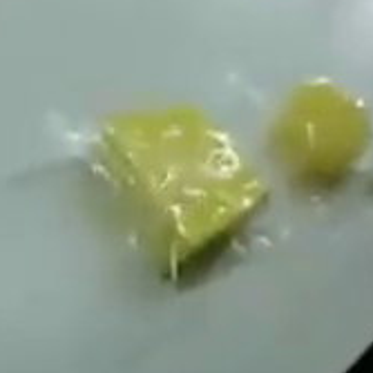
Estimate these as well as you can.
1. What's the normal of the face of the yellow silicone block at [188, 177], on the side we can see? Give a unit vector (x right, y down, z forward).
x=0.41, y=-0.53, z=-0.74
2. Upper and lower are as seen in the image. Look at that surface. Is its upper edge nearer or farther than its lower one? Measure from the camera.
Farther.
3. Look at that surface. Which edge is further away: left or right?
Right.
